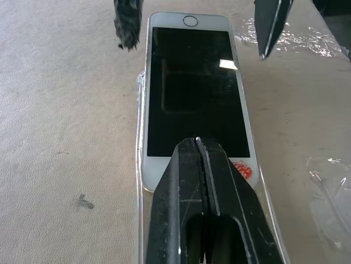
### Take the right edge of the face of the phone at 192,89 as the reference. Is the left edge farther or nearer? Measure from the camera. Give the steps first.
Normal (right, down, forward): (0.10, -0.43, -0.90)
Result: Nearer.

